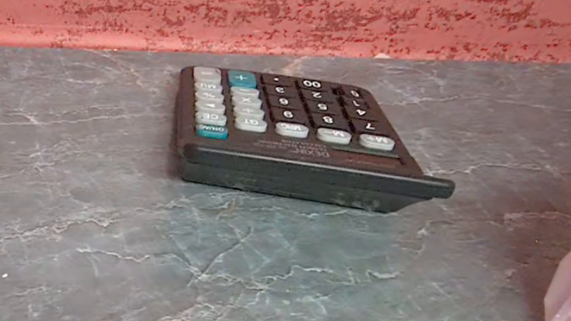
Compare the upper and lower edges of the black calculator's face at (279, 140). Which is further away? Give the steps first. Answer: Normal (right, down, forward): (0.25, -0.85, -0.46)
Result: Upper.
